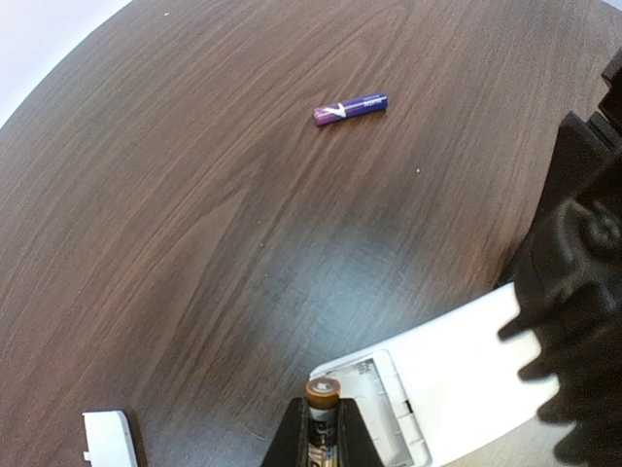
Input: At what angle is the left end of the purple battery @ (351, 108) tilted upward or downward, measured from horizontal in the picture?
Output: 15° down
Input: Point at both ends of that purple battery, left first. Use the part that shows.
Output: (314, 118) and (387, 98)
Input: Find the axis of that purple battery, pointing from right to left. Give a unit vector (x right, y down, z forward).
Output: (-0.95, 0.31, 0.02)
